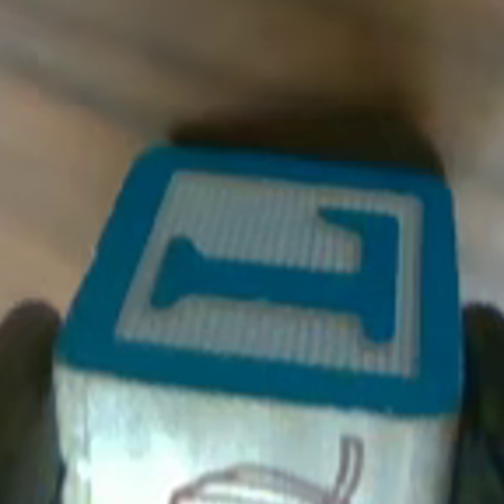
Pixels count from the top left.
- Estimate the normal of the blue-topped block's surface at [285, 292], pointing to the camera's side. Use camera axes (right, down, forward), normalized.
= [0.05, -0.81, -0.58]
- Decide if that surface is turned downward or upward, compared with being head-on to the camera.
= upward
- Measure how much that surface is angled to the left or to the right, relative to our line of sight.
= 6 deg to the right
